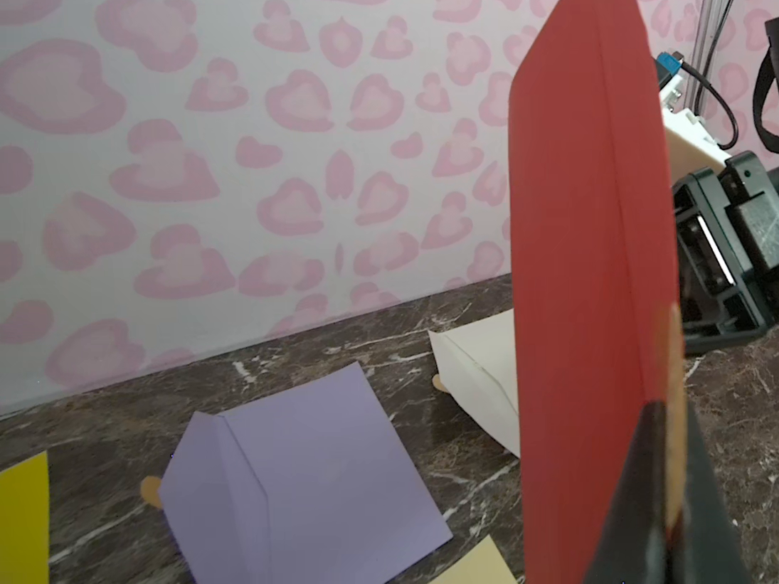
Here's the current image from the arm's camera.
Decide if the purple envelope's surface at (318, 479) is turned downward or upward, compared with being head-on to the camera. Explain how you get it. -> Normal (right, down, forward): (0.01, -0.85, -0.52)
Result: up
